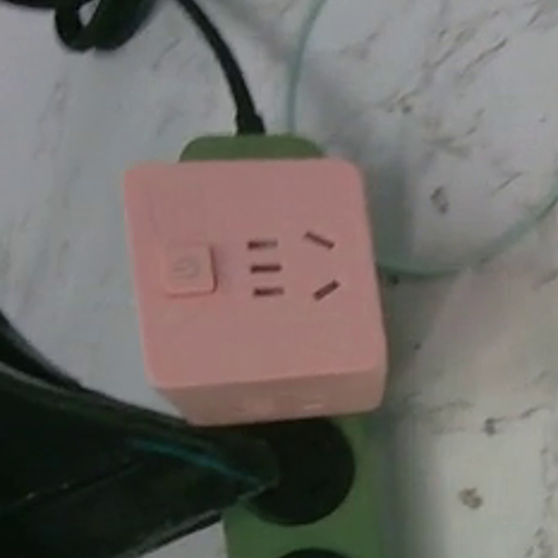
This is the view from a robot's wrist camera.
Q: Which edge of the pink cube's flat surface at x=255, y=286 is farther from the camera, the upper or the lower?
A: upper
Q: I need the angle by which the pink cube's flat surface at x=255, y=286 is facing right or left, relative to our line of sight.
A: left by 5°
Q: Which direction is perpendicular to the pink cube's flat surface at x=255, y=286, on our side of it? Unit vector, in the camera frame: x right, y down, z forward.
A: x=-0.07, y=-0.25, z=-0.97
